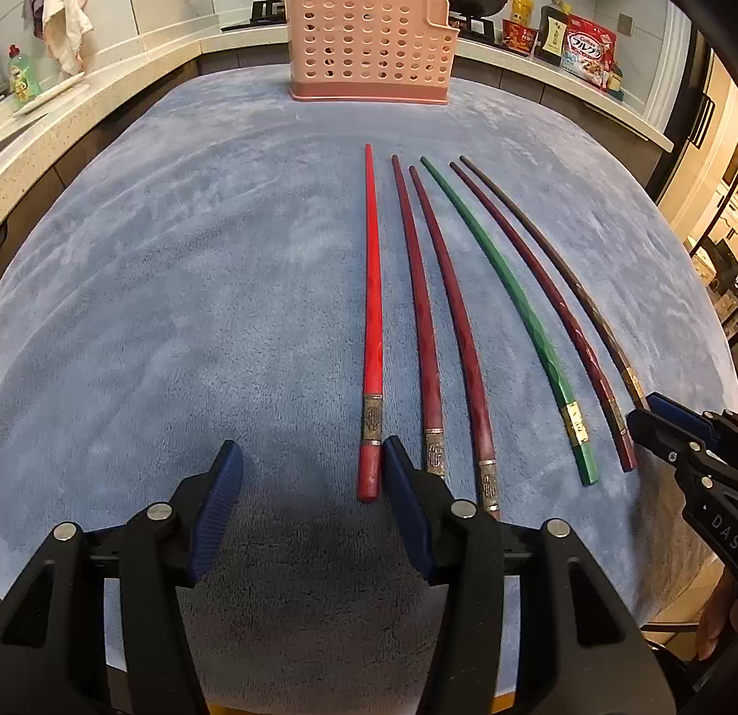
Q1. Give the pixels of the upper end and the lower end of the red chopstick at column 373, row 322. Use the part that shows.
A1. column 367, row 143 and column 367, row 501

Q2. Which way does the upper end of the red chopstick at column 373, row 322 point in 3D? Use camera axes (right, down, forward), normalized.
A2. x=0.02, y=-0.88, z=0.47

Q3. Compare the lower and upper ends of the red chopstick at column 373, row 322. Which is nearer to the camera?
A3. The lower end.

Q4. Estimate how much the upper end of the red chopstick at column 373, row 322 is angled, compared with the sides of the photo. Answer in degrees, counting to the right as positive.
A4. 0

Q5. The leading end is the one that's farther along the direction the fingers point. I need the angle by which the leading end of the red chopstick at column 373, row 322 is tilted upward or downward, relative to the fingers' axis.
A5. Upward by 47°.

